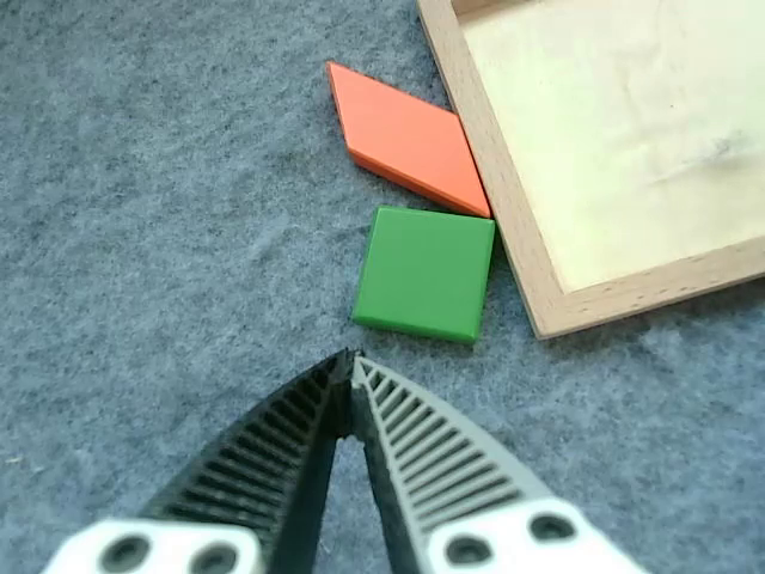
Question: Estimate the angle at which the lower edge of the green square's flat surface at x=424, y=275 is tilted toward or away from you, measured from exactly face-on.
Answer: Toward me by 17 deg

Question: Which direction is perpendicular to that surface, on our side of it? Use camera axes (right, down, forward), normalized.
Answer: (-0.15, -0.27, -0.95)

